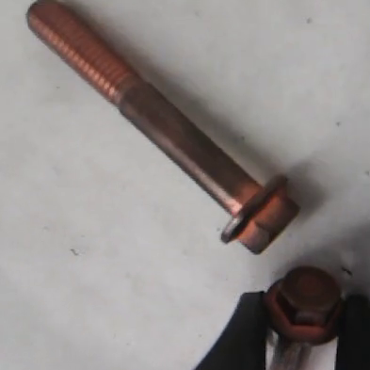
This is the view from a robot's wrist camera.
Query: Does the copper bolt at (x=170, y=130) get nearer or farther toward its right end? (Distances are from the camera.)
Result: nearer
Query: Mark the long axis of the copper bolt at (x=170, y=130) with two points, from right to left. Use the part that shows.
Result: (x=278, y=234) and (x=35, y=2)
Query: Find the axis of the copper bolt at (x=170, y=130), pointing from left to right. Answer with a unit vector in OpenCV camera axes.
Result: [0.68, 0.68, -0.28]
